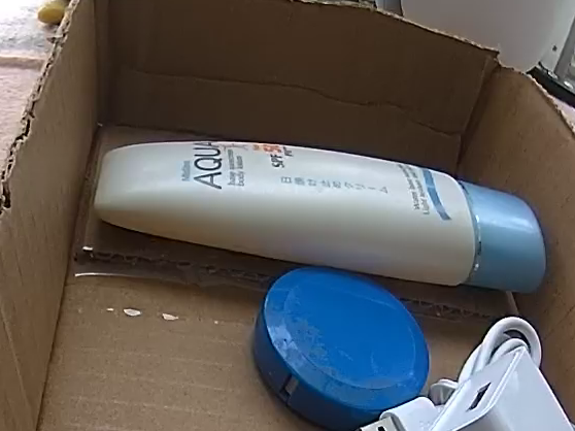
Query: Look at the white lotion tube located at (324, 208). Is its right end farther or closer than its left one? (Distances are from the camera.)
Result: farther
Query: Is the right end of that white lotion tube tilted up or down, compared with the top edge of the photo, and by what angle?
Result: down by 9°
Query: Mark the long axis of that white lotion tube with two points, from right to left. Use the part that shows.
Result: (546, 255) and (96, 183)
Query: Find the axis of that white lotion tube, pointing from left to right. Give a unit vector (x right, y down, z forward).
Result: (0.98, 0.11, 0.16)
